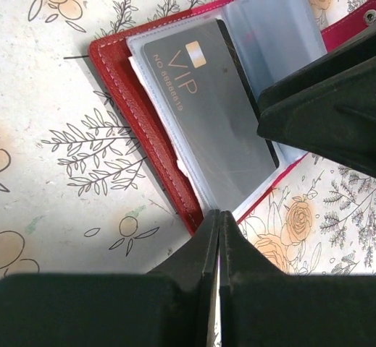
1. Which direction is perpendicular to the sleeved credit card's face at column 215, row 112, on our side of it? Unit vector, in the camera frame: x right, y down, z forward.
(0.58, -0.05, -0.81)
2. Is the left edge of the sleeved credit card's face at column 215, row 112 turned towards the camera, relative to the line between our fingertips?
Yes
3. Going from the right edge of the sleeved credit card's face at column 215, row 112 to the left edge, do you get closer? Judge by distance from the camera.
Yes
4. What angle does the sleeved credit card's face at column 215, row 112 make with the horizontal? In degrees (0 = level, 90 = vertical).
3°
